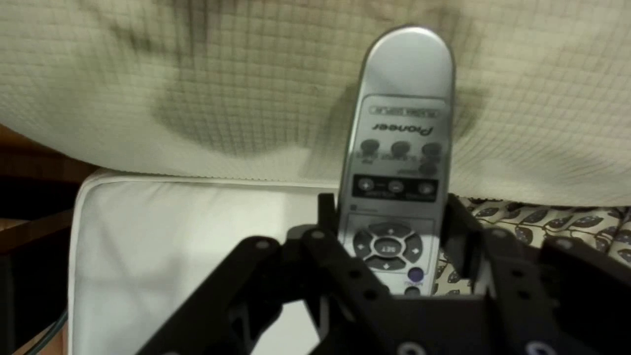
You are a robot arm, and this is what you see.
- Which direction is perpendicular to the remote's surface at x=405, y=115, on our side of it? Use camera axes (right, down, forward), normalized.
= (-0.04, 0.14, -0.99)
